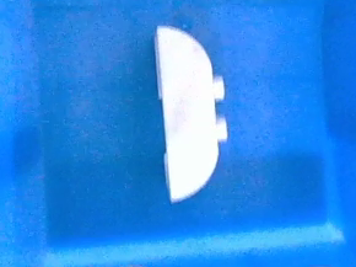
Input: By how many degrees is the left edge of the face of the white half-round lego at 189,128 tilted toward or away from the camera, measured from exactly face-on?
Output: Toward the camera by 4 deg
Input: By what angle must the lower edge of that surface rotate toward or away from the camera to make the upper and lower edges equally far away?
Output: Turn it toward the camera by 7 deg
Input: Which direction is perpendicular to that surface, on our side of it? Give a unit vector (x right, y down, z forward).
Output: [0.04, 0.13, -0.99]
